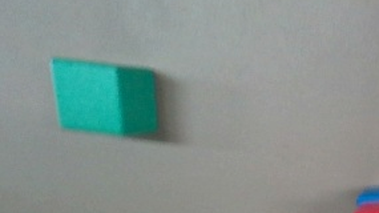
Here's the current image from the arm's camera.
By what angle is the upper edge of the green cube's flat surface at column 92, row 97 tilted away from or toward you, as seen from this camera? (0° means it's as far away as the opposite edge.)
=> Toward by 4°.
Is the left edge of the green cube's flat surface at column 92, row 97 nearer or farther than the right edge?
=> Farther.
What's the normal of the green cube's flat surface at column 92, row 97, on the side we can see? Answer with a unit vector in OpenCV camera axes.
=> x=-0.40, y=0.06, z=-0.92
